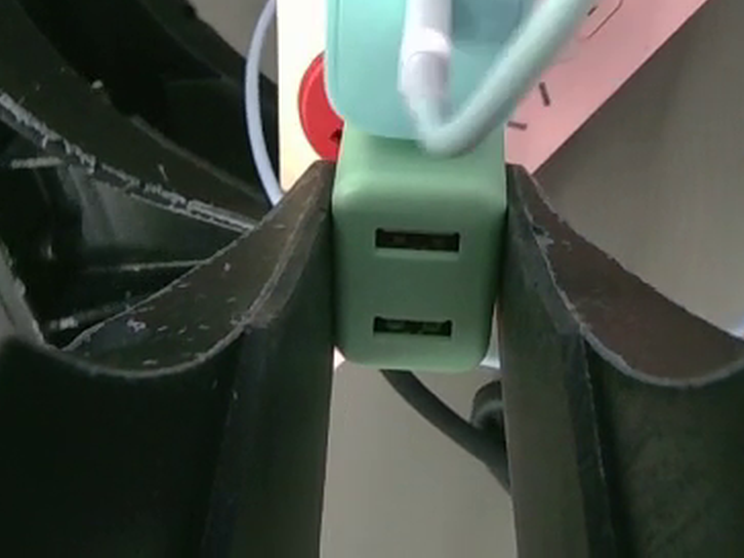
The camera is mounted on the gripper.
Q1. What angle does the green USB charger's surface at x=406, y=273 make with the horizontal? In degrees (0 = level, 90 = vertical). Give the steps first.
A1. Normal (right, down, forward): (-0.14, 0.63, -0.77)
Up: (-0.48, 0.28, -0.83)
Result: 29 degrees

